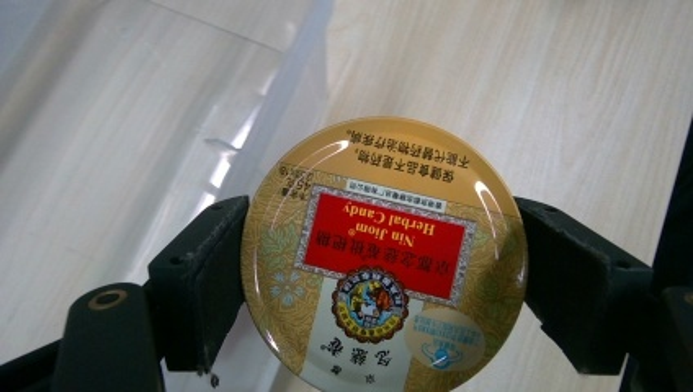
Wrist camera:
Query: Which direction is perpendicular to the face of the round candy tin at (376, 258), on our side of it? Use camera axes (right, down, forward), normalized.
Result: [-0.02, -0.08, -1.00]
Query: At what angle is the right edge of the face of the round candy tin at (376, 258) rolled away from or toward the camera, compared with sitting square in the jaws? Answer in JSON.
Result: {"direction": "toward", "degrees": 1}
